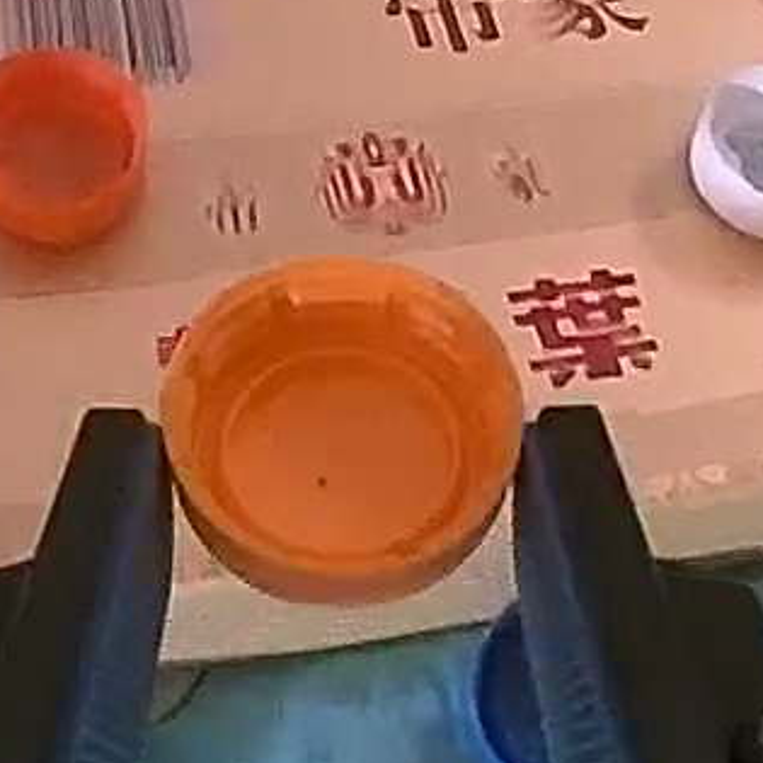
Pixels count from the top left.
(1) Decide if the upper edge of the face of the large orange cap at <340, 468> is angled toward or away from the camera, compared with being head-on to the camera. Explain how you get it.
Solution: Normal (right, down, forward): x=0.09, y=-0.29, z=-0.95
Result: away
